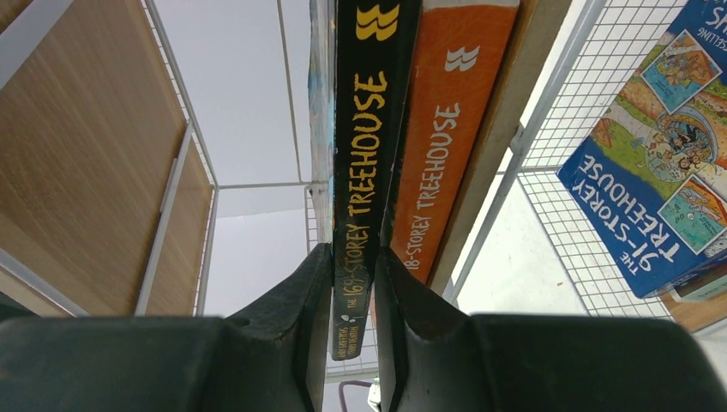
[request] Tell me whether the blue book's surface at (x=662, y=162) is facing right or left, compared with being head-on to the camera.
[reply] left
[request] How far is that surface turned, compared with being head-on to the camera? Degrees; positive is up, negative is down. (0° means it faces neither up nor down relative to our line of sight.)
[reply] -3
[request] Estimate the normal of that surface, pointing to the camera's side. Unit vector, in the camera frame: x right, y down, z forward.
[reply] (-0.99, 0.09, -0.14)
